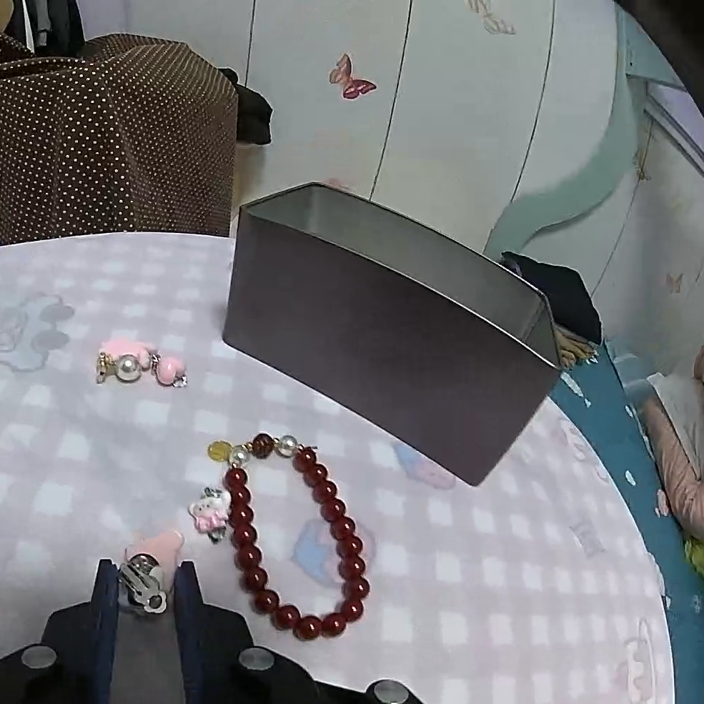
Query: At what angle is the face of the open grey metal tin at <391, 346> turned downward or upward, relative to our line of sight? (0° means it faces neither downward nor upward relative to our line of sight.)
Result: downward by 26 degrees
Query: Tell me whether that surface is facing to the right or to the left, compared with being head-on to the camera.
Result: to the left
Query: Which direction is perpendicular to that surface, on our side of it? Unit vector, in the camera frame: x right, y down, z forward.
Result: [-0.32, 0.43, -0.84]
